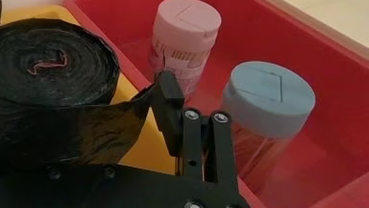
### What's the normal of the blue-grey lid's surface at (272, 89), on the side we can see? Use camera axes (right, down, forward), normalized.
x=0.20, y=-0.68, z=-0.70

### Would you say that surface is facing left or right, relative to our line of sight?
right

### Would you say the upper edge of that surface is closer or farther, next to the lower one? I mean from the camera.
farther

